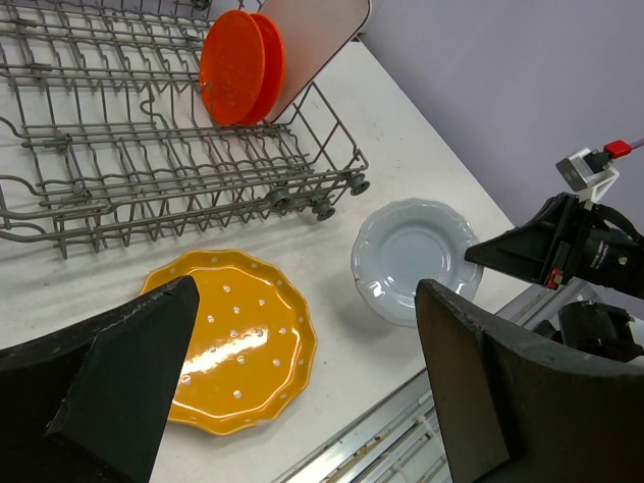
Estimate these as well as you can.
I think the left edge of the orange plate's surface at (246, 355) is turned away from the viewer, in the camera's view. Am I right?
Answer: no
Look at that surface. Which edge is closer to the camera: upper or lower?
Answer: lower
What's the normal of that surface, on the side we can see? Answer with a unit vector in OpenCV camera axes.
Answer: x=0.41, y=-0.52, z=-0.75
